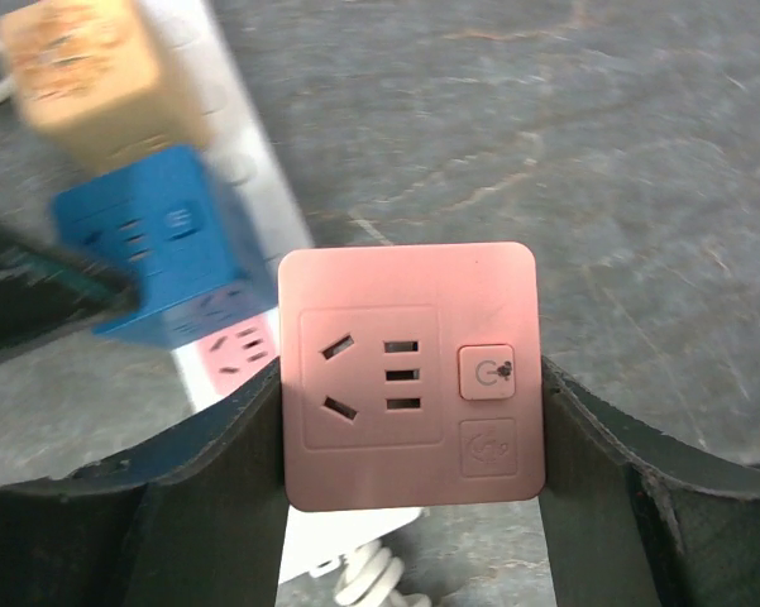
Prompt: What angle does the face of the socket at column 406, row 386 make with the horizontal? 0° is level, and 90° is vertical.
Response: 7 degrees

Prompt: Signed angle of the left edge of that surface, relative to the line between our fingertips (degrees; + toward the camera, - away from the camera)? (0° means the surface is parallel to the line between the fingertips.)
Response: 3

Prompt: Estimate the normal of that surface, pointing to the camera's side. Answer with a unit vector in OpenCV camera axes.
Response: [-0.03, -0.06, -1.00]

